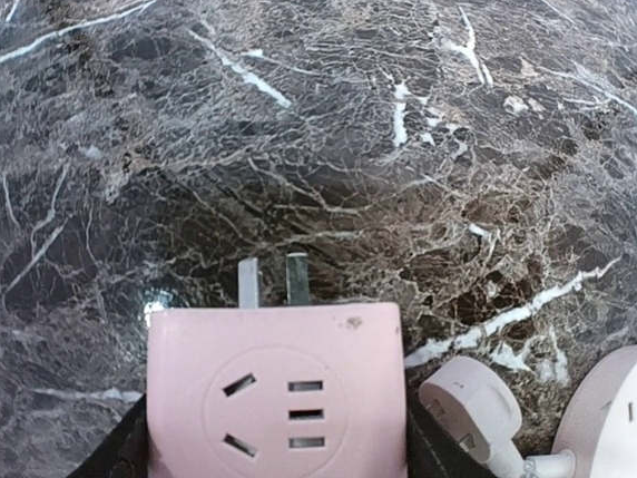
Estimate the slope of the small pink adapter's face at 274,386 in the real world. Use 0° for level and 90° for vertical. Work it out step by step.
Normal (right, down, forward): (0.10, -0.28, -0.95)
Up: (0.05, -0.32, -0.95)
Result: 4 degrees
